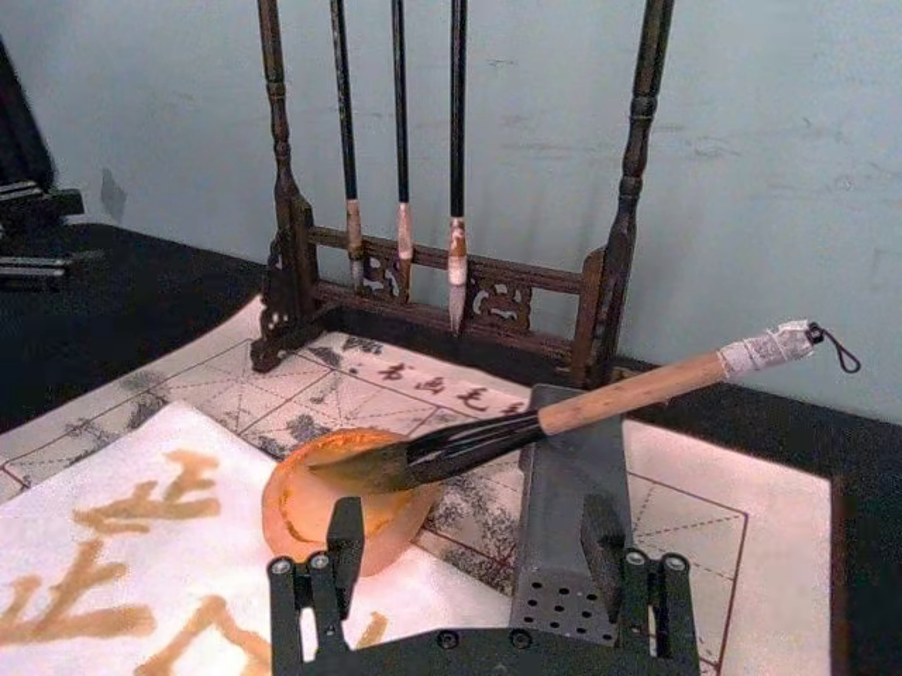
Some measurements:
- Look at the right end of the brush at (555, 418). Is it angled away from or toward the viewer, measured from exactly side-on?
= toward
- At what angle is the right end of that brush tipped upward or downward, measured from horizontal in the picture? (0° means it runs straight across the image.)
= 18° up
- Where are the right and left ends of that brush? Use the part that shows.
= (825, 332) and (315, 494)
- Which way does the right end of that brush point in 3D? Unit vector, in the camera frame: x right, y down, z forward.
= [0.85, -0.35, -0.39]
